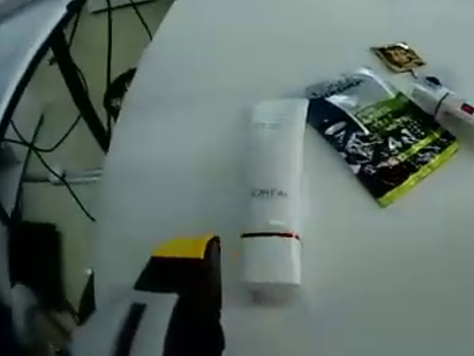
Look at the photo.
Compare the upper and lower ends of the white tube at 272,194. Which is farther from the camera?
Upper.
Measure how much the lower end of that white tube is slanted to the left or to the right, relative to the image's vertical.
2° left.
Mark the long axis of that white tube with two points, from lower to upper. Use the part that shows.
274,293 and 280,94
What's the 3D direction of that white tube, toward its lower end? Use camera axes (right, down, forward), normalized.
(-0.14, 0.77, -0.63)
